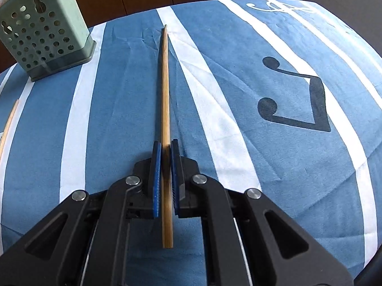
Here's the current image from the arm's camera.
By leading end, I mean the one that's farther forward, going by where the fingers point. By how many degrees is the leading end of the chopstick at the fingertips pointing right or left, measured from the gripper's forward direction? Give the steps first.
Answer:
Ends: upper column 165, row 24; lower column 166, row 248
Axis, lower to upper (right, down, forward): [-0.08, -0.90, 0.42]
Fingers: [-0.13, -0.47, 0.87]
Result: Left by 1°
